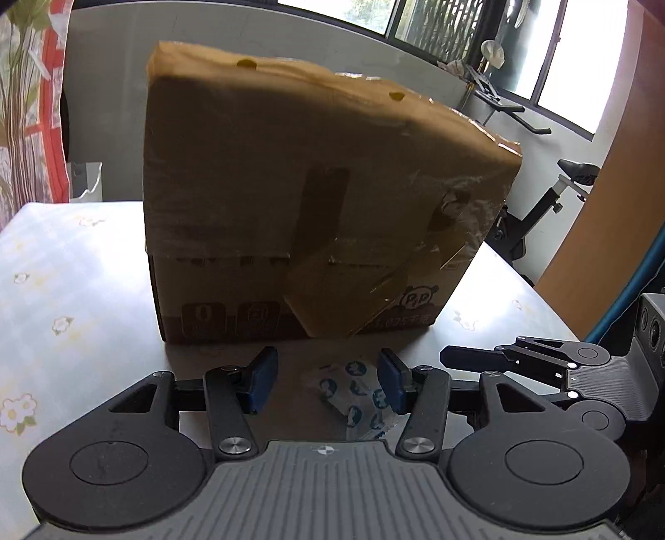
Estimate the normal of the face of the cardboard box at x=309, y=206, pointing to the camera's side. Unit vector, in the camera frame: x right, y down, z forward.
(0.30, 0.62, -0.72)
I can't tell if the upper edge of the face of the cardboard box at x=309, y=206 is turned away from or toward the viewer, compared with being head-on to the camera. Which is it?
Toward the viewer
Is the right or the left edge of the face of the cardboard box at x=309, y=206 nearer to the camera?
The left edge
